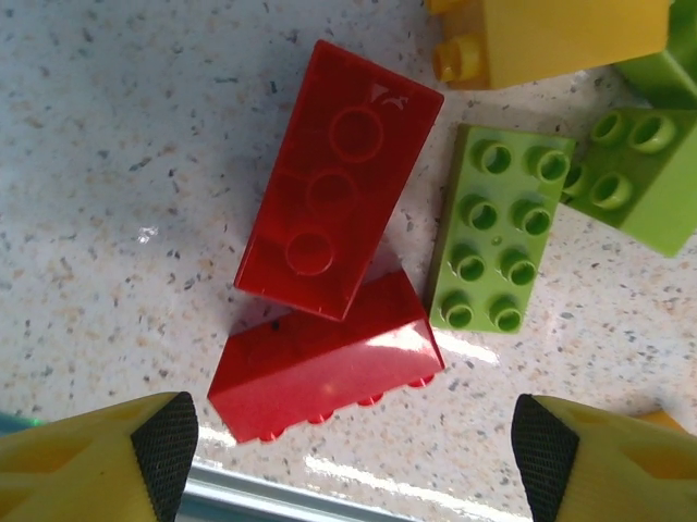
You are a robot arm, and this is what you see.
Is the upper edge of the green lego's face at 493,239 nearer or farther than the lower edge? nearer
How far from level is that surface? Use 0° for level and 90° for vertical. 2°
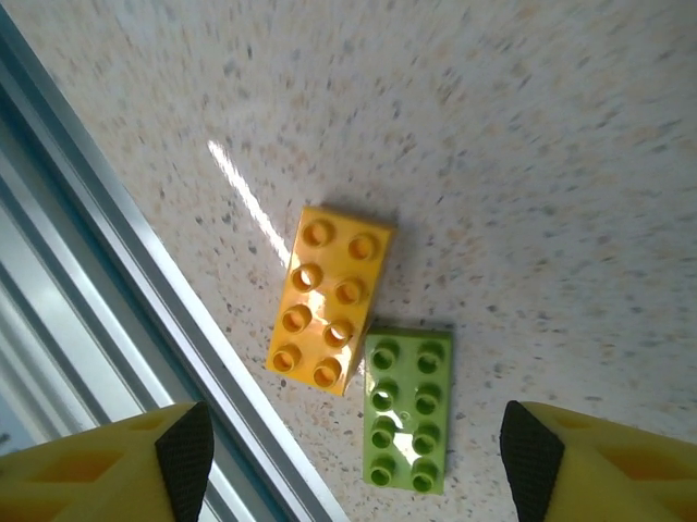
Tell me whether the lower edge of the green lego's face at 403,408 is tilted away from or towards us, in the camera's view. away from us
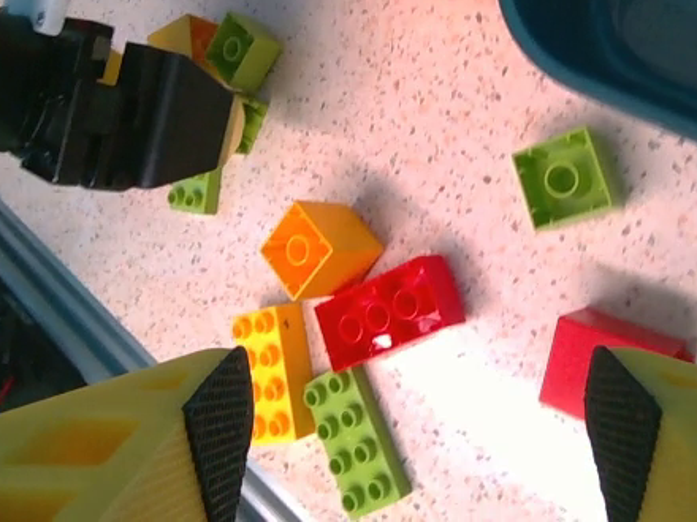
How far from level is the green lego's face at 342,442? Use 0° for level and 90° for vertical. 4°
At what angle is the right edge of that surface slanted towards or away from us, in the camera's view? 37° towards us
